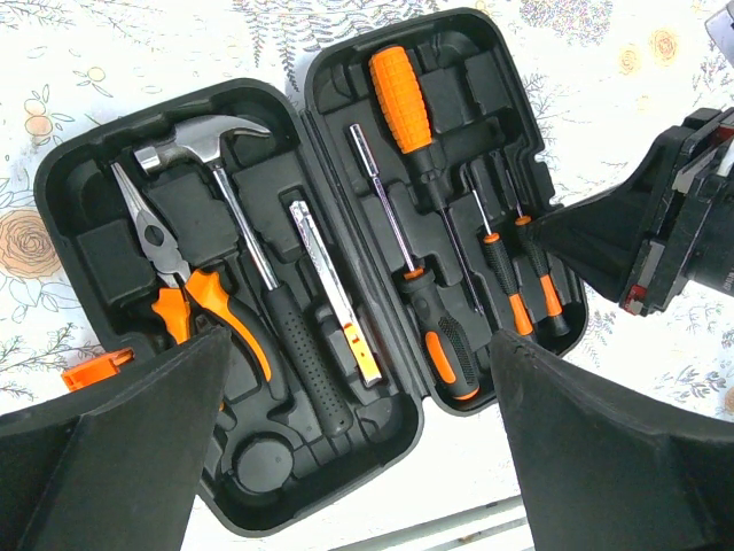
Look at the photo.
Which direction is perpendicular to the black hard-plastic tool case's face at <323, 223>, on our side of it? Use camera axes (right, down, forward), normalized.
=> (0.32, 0.07, -0.95)
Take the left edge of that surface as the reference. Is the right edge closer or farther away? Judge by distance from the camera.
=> Farther away.
